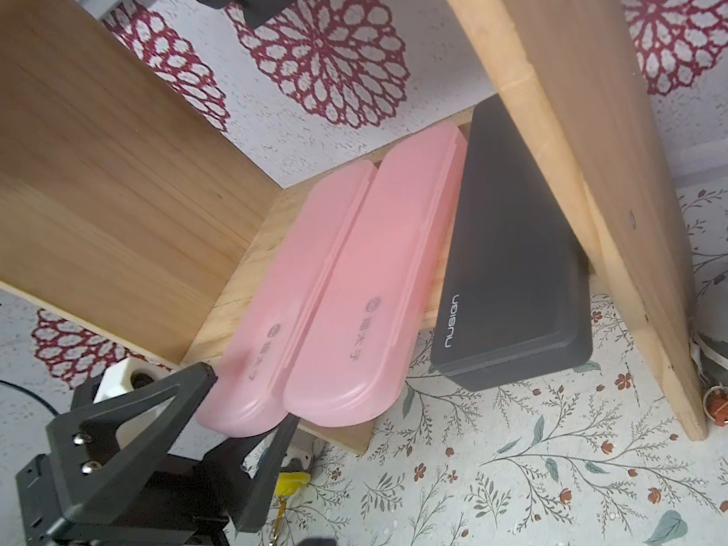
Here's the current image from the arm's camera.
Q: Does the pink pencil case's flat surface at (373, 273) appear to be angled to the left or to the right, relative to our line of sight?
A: Left.
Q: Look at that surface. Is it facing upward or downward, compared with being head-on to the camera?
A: Up.
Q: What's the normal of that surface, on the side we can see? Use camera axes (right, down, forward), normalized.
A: [-0.65, -0.60, -0.46]
